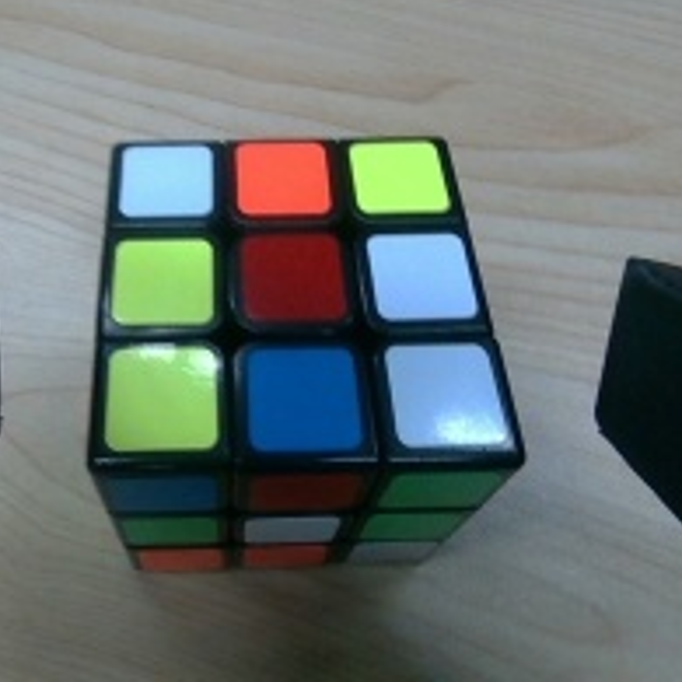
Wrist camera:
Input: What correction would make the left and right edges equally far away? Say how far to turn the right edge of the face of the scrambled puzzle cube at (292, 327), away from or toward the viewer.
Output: turn it 4° toward the viewer
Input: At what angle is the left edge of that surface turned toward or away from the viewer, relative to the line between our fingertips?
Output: 1° away from the viewer
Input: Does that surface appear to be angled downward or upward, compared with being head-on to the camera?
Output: upward
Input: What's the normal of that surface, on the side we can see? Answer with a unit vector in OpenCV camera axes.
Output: [0.12, -0.44, -0.89]
